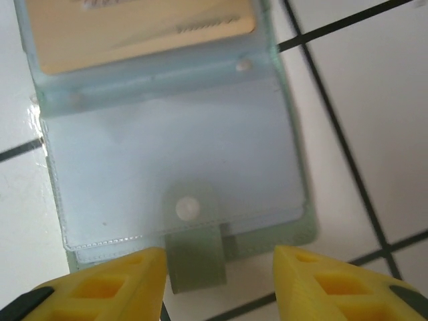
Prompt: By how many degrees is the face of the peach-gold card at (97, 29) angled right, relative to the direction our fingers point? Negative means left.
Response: -4

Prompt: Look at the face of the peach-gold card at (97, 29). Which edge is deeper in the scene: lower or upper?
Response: upper

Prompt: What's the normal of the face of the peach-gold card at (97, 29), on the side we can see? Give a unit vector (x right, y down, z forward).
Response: x=-0.07, y=-0.15, z=-0.99

